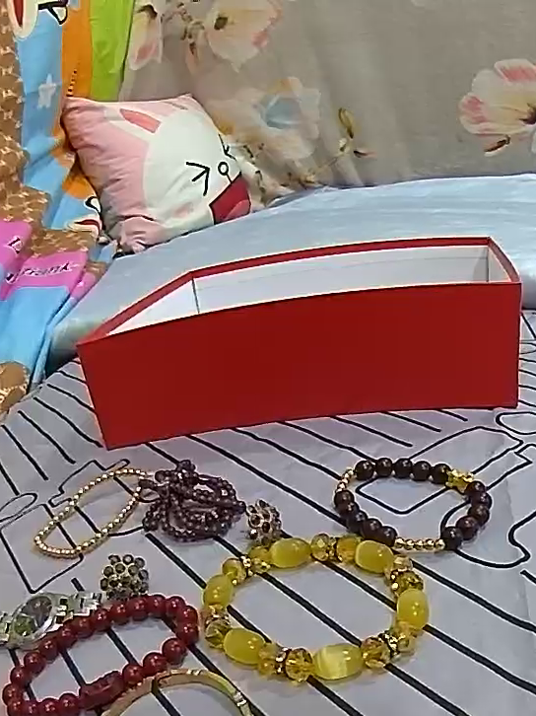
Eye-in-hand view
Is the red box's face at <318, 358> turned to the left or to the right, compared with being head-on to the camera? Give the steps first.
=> Normal (right, down, forward): x=-0.22, y=0.36, z=-0.91
Result: To the left
